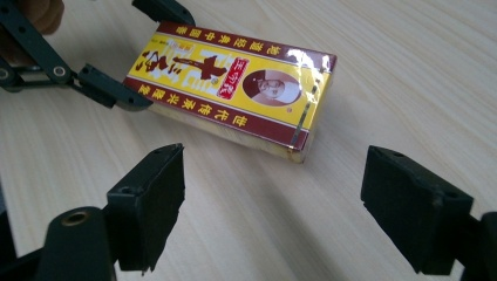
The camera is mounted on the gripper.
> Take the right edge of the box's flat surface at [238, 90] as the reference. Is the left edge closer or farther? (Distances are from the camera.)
Farther
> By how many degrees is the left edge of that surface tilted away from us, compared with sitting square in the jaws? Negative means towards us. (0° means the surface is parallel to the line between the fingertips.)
11
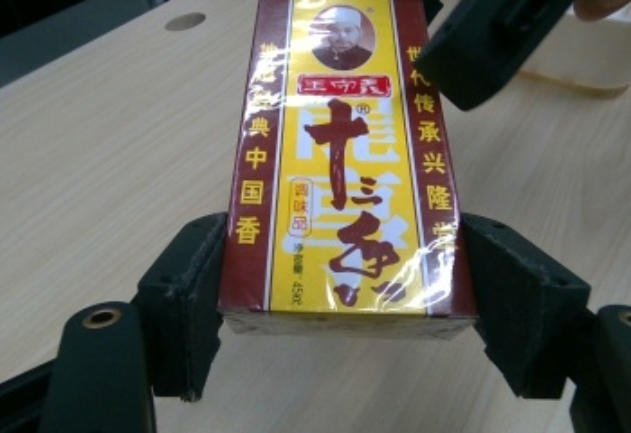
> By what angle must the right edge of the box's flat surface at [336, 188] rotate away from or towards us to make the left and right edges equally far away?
Turn it 5° towards us
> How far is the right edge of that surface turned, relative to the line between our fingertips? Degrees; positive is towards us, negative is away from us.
-1
